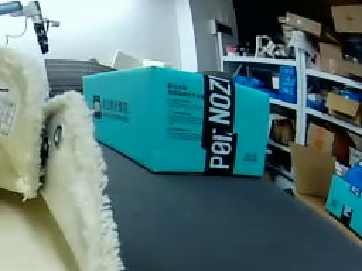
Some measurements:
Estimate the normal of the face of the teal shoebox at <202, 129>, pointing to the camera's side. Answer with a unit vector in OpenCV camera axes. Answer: (0.52, 0.17, -0.84)
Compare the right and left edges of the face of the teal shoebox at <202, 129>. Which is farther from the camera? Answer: Right
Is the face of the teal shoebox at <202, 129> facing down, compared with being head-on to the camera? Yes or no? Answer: Yes
